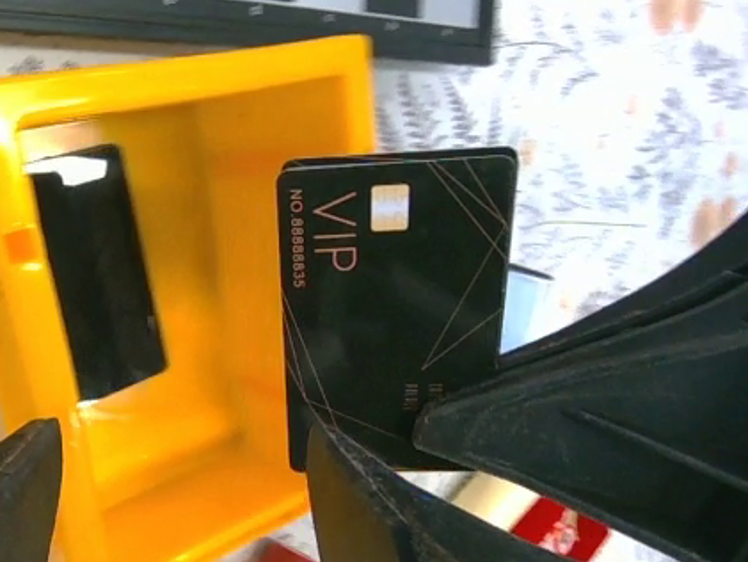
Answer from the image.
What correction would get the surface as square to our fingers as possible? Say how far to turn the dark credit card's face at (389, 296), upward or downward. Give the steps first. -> Normal (right, down, forward): (0.10, 0.33, -0.94)
Fingers: (-0.17, -0.70, 0.70)
Result: turn it 24° downward
